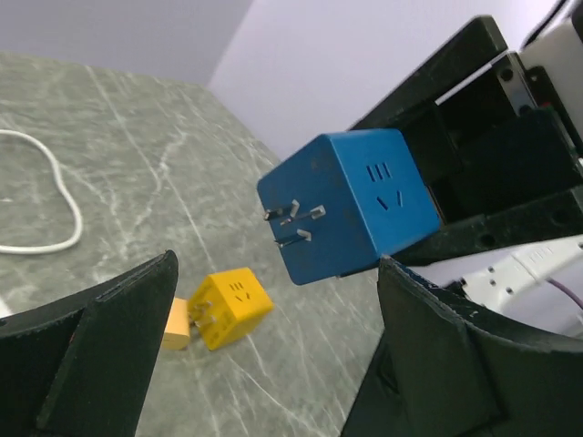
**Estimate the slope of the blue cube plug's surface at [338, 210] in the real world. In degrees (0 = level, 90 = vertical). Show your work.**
Normal (right, down, forward): (-0.66, 0.16, -0.73)
Up: (0.57, -0.69, -0.45)
Result: 81 degrees.

